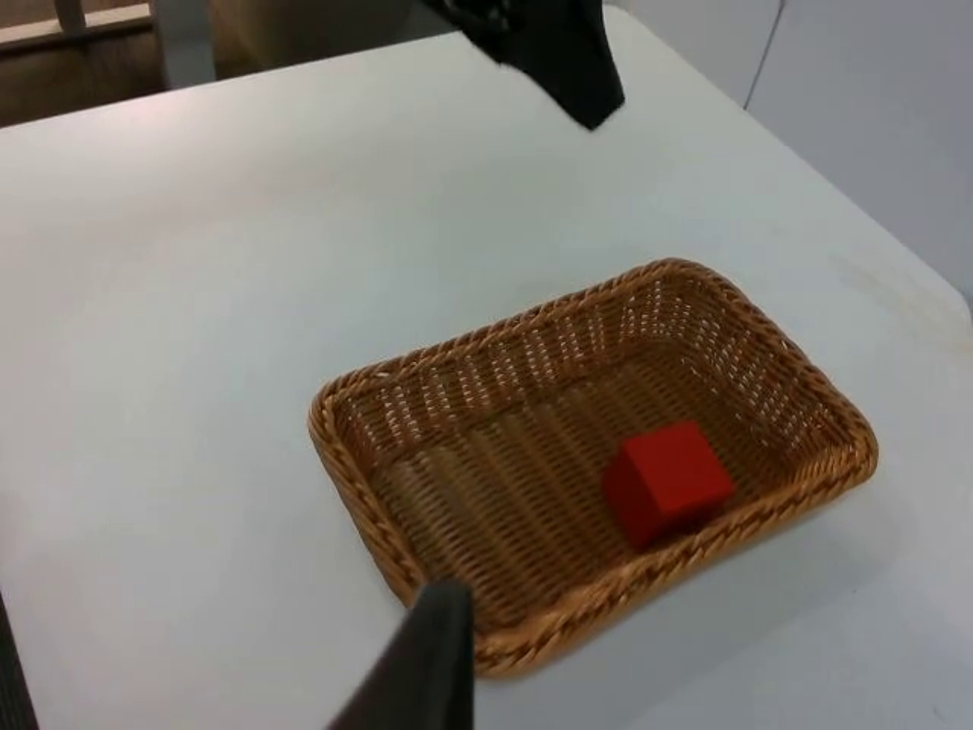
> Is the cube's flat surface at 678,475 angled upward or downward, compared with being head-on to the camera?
Upward.
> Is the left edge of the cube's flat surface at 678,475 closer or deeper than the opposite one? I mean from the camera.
Closer.
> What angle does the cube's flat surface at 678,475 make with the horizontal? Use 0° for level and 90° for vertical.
3°.
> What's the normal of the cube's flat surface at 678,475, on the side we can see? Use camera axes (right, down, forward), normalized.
x=0.14, y=-0.62, z=-0.77
